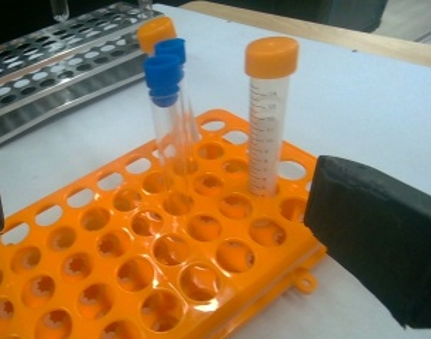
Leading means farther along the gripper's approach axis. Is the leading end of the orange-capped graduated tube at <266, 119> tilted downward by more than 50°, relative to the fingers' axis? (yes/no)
yes
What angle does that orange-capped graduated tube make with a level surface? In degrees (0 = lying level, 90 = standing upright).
86°
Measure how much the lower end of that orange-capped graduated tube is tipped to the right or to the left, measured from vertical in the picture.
4° to the left
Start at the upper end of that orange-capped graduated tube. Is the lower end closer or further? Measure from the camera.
further
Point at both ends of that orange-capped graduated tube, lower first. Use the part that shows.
<261, 195> and <272, 37>
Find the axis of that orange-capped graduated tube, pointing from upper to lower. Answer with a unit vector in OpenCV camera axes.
x=0.04, y=0.74, z=0.67
